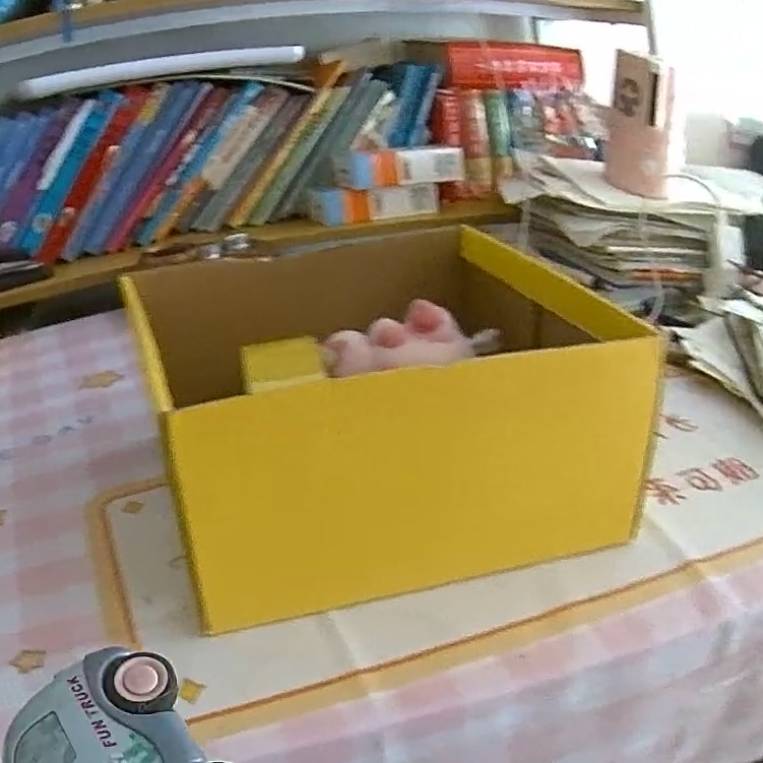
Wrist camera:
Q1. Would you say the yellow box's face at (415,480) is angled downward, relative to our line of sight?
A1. Yep

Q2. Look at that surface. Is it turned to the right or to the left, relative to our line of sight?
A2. To the right

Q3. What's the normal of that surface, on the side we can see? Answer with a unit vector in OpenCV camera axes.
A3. x=0.35, y=0.40, z=-0.85

